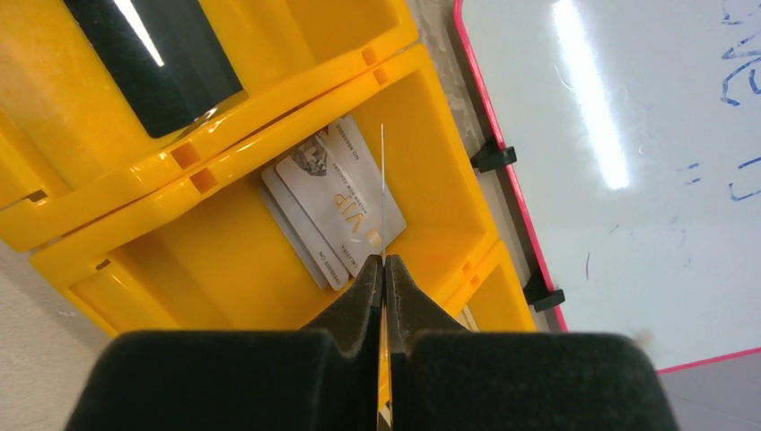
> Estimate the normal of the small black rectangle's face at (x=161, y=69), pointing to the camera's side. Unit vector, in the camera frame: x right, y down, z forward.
(0.60, 0.01, -0.80)
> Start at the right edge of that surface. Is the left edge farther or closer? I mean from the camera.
closer
